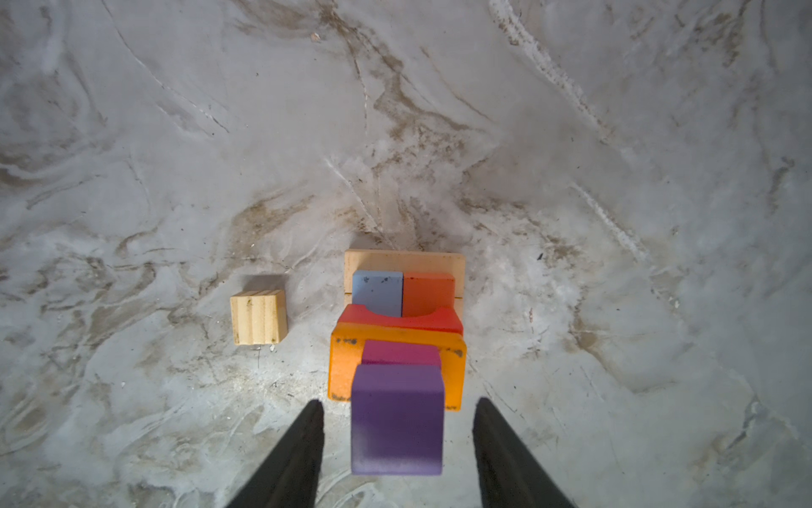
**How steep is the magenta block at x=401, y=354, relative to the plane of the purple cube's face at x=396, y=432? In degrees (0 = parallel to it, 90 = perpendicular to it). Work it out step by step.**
Ends: right x=440, y=356; left x=362, y=351
Axis, left to right (right, down, forward): (1.00, 0.05, 0.00)
Other normal: (0.01, 0.13, -0.99)
Result: 1 degree

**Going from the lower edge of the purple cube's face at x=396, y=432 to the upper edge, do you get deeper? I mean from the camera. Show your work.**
Normal (right, down, forward): (0.01, 0.13, -0.99)
Result: no

